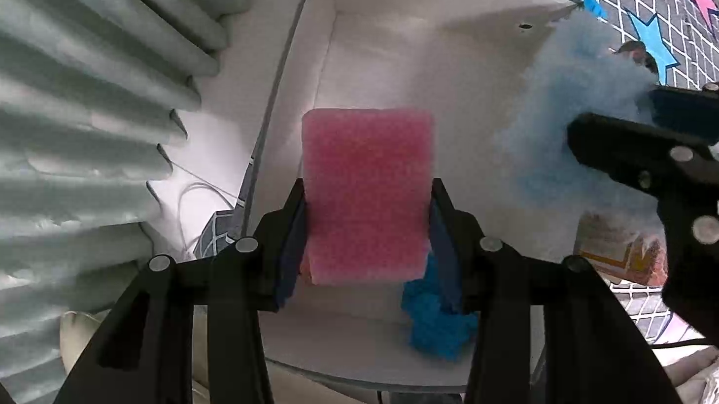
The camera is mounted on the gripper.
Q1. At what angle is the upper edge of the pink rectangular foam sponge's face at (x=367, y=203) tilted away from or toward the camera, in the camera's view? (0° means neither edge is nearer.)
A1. 19° toward the camera

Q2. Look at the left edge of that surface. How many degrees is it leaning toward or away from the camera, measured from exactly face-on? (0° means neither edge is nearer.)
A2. 4° toward the camera

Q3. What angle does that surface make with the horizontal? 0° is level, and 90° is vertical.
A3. 15°

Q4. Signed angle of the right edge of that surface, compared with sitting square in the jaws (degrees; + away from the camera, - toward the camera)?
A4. 3

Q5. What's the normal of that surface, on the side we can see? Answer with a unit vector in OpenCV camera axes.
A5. [0.03, 0.33, -0.95]

